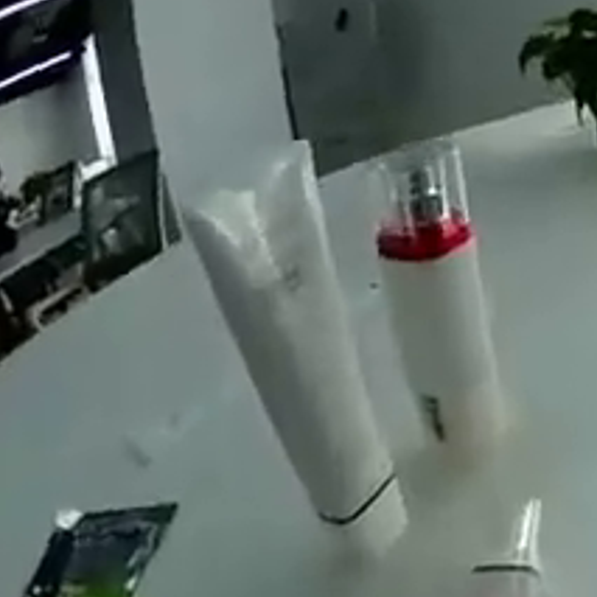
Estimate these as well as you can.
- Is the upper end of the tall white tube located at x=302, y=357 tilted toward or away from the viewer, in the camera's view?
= Toward
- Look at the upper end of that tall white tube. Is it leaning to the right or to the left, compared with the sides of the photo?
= Left
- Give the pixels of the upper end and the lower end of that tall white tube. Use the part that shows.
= x=244, y=161 and x=379, y=549
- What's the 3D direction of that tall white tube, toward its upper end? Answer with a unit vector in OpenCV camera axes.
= [-0.31, -0.90, -0.31]
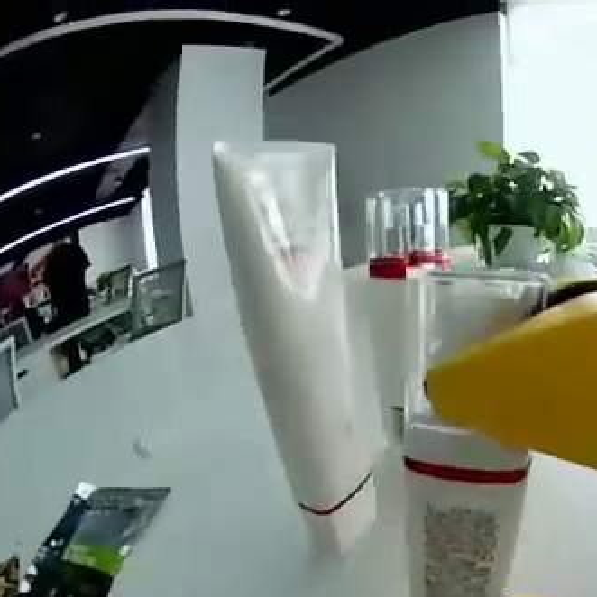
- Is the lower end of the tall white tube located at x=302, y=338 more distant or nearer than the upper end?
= More distant
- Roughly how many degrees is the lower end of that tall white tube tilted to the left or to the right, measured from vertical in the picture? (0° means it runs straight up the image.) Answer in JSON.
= {"direction": "right", "degrees": 11}
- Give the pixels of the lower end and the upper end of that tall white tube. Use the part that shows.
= x=355, y=545 and x=276, y=130
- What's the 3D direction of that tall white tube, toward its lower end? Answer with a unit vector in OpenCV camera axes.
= [0.19, 0.97, 0.13]
